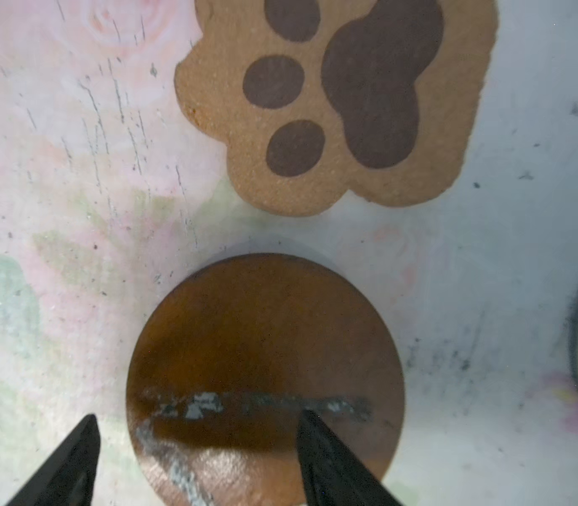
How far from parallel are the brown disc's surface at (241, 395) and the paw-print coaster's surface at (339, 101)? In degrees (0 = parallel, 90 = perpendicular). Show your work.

Normal (right, down, forward): x=0.29, y=-0.05, z=-0.95
Other normal: x=0.27, y=0.00, z=-0.96
Result: 3°.

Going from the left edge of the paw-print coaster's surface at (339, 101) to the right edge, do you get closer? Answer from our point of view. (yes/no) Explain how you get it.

Normal (right, down, forward): x=0.27, y=0.00, z=-0.96
Result: No.

